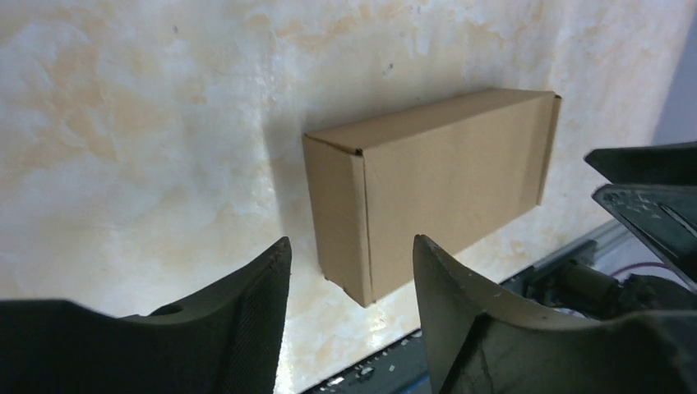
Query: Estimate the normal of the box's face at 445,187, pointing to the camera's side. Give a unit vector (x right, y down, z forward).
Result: x=0.58, y=0.30, z=-0.76
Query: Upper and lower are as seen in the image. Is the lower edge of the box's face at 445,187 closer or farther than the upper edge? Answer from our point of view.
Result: farther
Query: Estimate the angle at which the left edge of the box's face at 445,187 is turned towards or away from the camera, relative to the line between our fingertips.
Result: 36° towards
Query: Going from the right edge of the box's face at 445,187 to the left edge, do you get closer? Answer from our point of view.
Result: yes
